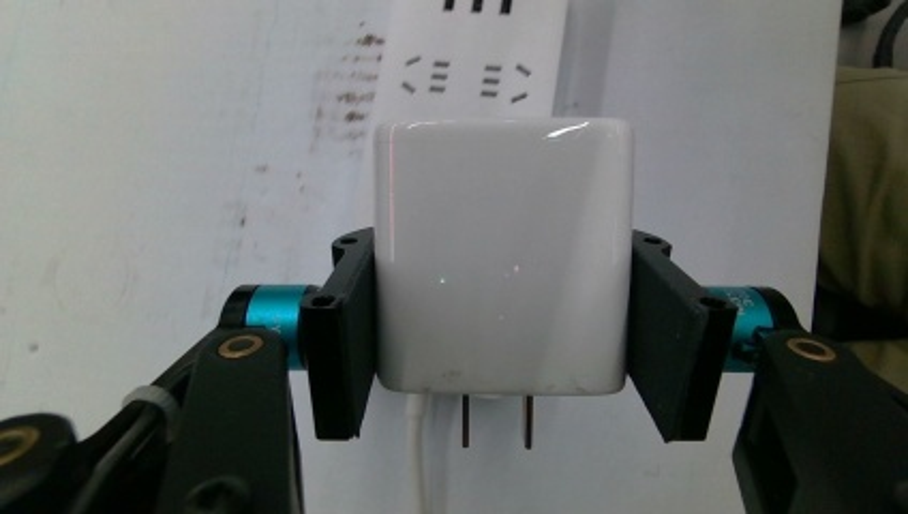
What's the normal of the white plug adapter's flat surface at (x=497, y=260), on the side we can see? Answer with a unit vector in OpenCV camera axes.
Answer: x=-0.04, y=0.11, z=-0.99
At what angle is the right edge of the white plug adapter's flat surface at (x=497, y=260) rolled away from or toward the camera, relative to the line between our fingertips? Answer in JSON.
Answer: {"direction": "toward", "degrees": 2}
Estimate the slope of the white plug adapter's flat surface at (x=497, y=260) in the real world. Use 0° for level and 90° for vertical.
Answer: 14 deg
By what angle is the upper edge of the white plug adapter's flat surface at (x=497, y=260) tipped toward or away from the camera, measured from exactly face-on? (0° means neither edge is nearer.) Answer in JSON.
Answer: {"direction": "toward", "degrees": 7}
